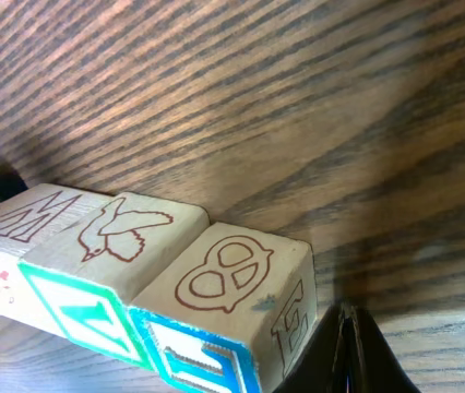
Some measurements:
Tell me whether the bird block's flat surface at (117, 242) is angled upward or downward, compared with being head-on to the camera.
Up.
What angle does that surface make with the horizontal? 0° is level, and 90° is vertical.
87 degrees.
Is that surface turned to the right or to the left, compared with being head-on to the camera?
Left.
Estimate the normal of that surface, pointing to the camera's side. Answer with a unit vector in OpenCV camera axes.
x=-0.20, y=-0.82, z=-0.53
